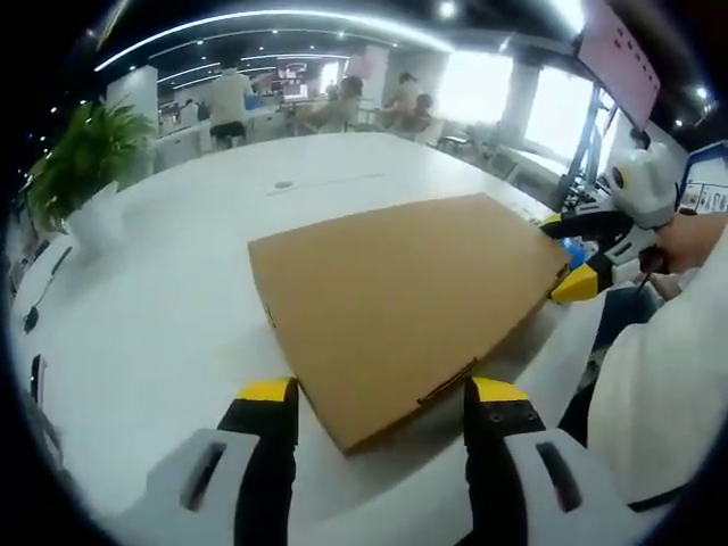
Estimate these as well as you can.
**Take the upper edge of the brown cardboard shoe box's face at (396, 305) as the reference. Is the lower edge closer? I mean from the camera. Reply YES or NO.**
YES

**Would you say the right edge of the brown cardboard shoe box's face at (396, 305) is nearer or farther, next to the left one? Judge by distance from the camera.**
Farther.

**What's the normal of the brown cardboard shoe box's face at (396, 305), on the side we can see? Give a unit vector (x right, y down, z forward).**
[0.08, -0.72, -0.69]

